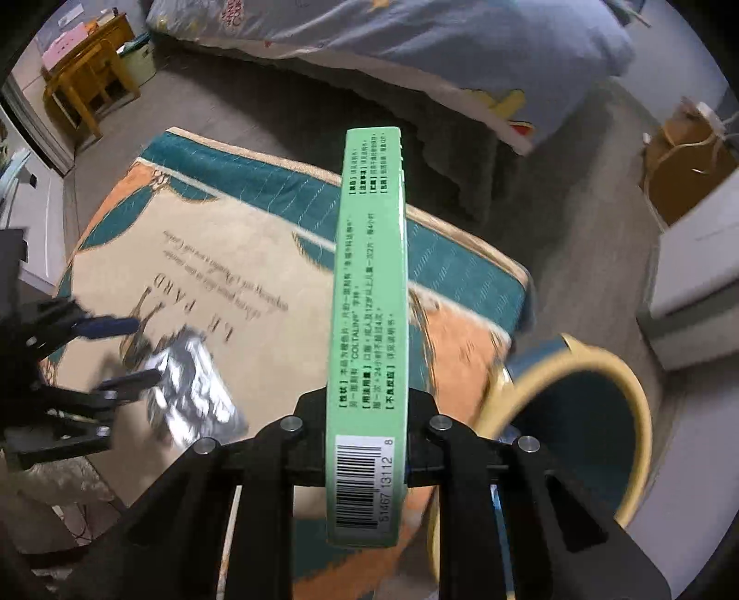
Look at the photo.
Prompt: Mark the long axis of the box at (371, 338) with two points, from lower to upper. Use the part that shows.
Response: (364, 548) and (375, 126)

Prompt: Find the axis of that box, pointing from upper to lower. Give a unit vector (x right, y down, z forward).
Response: (-0.02, 0.96, -0.29)

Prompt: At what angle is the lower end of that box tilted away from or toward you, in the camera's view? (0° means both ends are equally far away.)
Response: toward by 16 degrees

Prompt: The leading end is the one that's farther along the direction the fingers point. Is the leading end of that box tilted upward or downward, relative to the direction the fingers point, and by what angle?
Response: up by 59 degrees

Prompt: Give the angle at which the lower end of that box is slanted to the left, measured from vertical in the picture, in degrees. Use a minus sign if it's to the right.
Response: 1

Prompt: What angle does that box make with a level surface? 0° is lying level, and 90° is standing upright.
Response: 0 degrees

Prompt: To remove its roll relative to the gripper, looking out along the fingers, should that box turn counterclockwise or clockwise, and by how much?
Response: turn it CCW by 2 degrees

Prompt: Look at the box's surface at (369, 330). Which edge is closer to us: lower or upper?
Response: lower

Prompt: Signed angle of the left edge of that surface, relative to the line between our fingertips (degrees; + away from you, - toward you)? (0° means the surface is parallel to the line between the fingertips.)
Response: 5

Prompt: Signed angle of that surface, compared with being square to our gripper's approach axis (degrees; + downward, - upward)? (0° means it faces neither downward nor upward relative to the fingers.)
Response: -31

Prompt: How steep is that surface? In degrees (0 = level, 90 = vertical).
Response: 6 degrees

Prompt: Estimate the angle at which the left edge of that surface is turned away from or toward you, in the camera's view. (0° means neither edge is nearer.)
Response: away by 4 degrees

